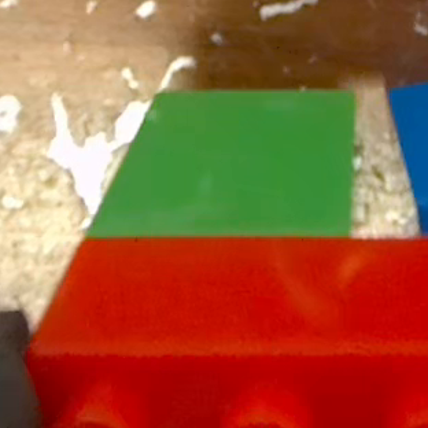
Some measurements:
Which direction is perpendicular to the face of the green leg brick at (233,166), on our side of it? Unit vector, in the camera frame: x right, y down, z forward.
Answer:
[-0.02, -0.86, -0.51]
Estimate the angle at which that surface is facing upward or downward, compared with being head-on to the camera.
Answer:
62 degrees upward
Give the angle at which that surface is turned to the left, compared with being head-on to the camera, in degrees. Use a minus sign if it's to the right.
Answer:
1
